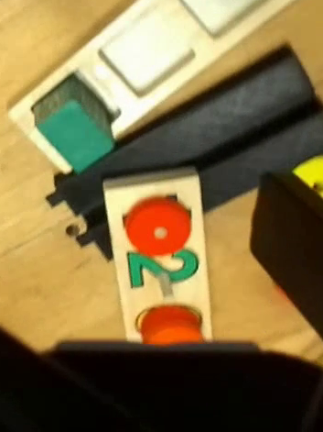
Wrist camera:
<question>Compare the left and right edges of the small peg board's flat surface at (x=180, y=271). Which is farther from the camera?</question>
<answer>The right edge.</answer>
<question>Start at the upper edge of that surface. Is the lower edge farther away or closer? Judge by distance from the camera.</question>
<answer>Farther away.</answer>
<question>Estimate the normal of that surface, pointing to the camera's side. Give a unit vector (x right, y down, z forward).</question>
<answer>[0.19, 0.56, -0.81]</answer>
